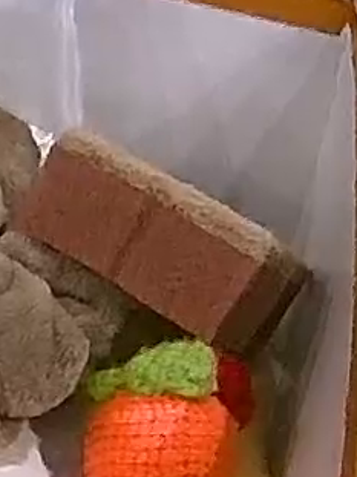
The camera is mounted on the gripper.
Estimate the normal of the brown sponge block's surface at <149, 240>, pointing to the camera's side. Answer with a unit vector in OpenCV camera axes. [-0.14, -0.05, -0.99]
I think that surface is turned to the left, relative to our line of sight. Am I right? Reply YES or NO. YES
